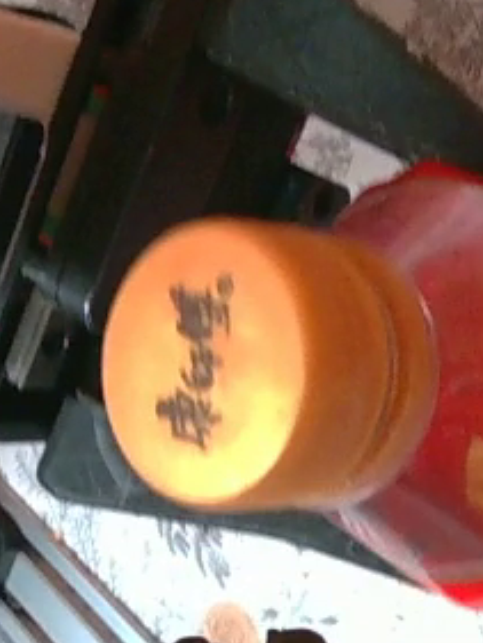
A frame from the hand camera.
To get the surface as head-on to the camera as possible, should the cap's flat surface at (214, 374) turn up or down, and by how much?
turn it down by 5 deg
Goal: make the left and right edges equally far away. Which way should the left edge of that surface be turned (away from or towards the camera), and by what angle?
turn it towards the camera by 39 deg
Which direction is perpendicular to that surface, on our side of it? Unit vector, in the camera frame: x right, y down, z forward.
x=-0.60, y=-0.11, z=-0.79
